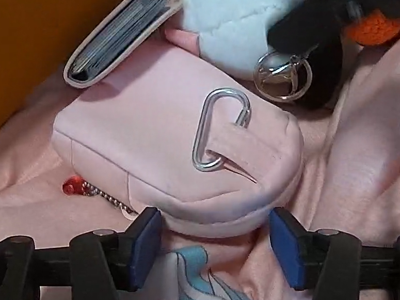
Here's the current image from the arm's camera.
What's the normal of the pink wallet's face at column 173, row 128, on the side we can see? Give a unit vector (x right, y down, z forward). (-0.16, -0.55, -0.82)
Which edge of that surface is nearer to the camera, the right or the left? Right
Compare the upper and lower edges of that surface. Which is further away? Upper
